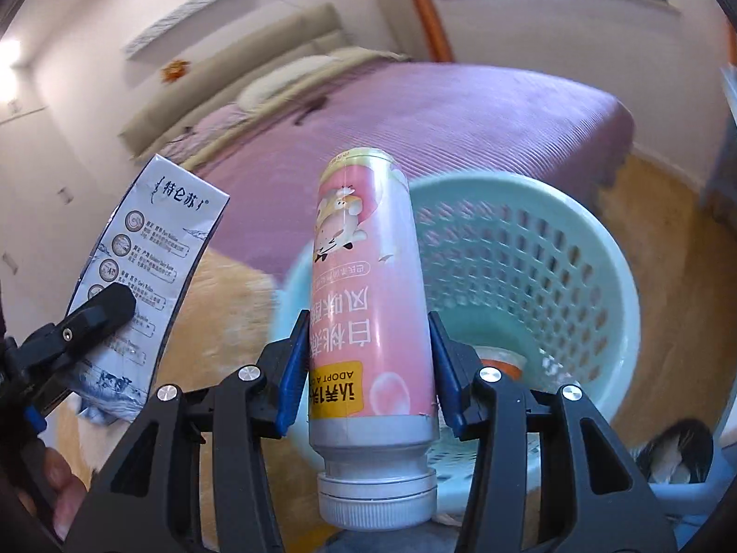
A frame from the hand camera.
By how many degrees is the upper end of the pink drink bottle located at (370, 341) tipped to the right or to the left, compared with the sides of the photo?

3° left

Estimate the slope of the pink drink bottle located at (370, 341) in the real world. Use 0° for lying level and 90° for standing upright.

10°

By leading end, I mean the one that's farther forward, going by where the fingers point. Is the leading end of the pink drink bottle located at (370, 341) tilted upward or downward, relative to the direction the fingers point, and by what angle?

42° up

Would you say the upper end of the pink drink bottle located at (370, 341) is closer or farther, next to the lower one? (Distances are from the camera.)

farther

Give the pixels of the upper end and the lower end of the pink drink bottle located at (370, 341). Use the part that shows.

(361, 147) and (380, 530)

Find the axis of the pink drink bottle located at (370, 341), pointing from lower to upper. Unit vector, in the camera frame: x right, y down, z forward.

x=-0.04, y=-0.88, z=0.47

